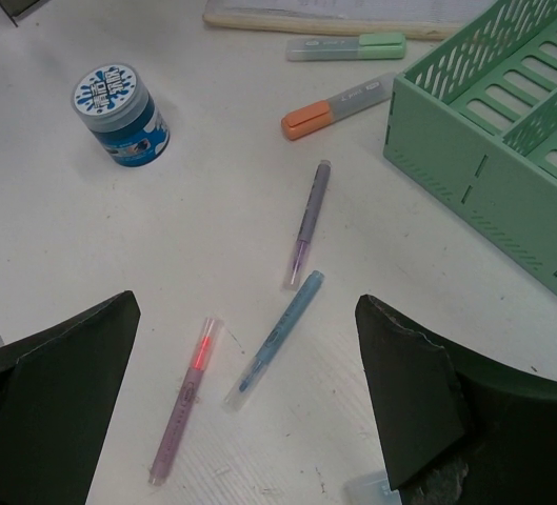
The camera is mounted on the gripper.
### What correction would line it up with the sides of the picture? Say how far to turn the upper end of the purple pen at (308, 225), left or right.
Turn it left by 17 degrees.

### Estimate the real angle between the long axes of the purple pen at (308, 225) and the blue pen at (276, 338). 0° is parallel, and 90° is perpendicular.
17 degrees.

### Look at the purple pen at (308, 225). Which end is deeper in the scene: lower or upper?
The upper end.

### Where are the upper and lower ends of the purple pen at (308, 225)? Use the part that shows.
(327, 160) and (289, 289)

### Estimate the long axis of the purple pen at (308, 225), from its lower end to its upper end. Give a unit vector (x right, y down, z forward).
(0.28, -0.90, 0.33)

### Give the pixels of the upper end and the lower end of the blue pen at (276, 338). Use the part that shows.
(319, 272) and (230, 408)

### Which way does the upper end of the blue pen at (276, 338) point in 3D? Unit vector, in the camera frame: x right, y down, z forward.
(0.55, -0.80, 0.25)

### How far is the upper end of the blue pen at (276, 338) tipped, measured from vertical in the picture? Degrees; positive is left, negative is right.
-33

